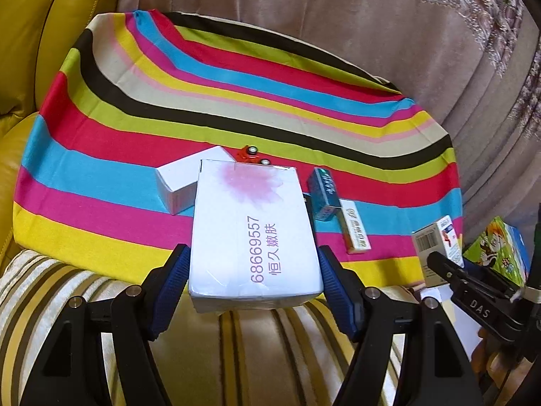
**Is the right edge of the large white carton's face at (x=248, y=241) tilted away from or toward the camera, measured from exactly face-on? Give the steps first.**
Normal (right, down, forward): x=0.23, y=-0.57, z=-0.79
Result: away from the camera

